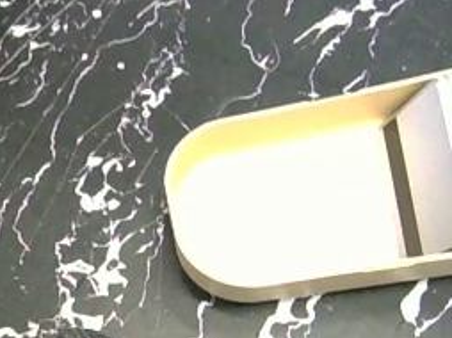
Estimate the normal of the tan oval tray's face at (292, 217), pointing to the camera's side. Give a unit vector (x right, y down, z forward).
x=0.04, y=-0.41, z=-0.91
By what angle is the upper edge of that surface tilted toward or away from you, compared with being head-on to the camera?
21° away
